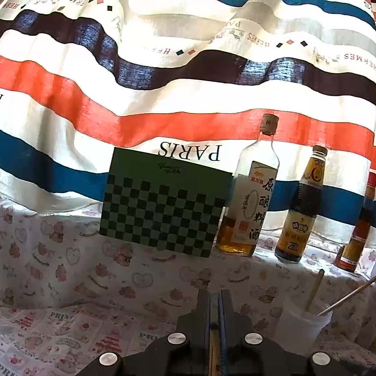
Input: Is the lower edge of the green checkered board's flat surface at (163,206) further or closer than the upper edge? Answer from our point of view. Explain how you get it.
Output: Normal (right, down, forward): (0.02, 0.10, -1.00)
Result: further
